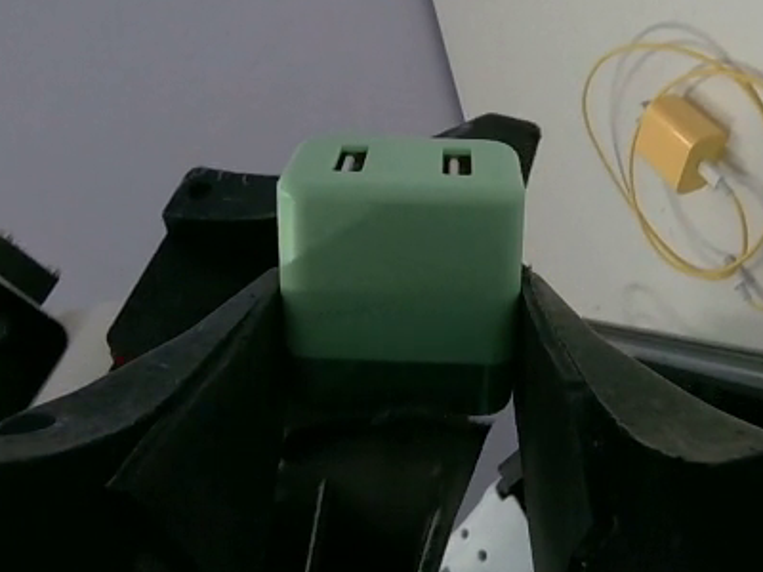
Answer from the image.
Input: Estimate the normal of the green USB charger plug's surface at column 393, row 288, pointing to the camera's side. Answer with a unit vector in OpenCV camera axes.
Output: [-0.12, 0.42, -0.90]
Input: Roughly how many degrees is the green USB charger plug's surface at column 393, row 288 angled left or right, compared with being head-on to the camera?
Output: 7° left
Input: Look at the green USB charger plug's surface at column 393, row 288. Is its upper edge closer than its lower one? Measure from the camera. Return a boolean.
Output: true
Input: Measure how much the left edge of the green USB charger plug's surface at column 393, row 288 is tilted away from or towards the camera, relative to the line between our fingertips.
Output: 3° away from the camera
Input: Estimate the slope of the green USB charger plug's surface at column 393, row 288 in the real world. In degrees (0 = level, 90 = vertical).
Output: 63°
